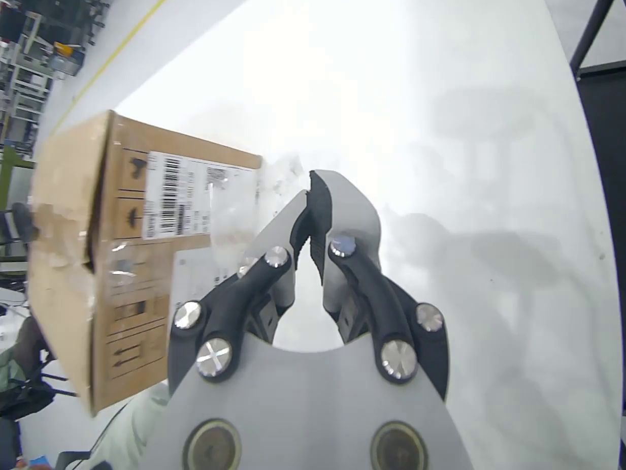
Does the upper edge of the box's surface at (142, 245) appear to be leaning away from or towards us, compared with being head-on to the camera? Towards
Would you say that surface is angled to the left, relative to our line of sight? No
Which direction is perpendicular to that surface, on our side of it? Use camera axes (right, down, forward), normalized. (0.83, 0.10, -0.54)
